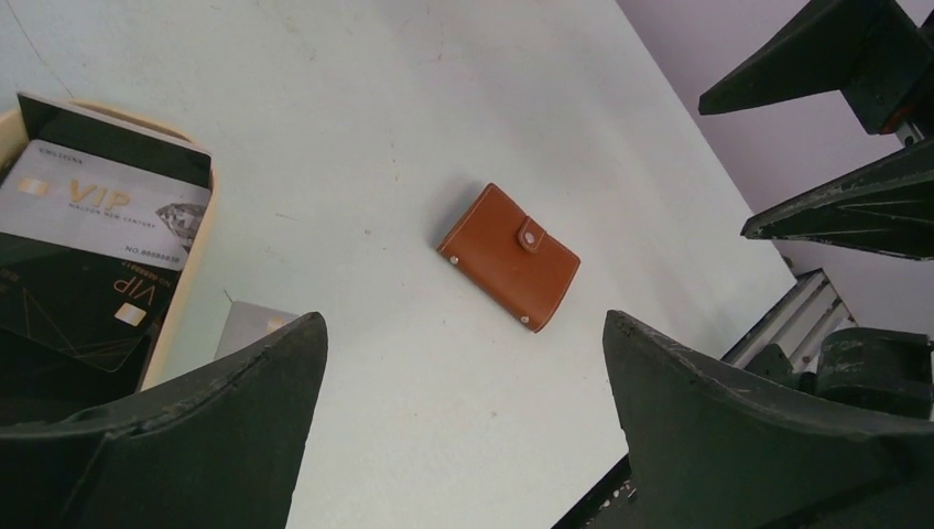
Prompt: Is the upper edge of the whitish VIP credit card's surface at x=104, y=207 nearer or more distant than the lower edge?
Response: more distant

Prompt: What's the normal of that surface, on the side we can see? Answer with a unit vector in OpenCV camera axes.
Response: (0.46, -0.39, -0.80)

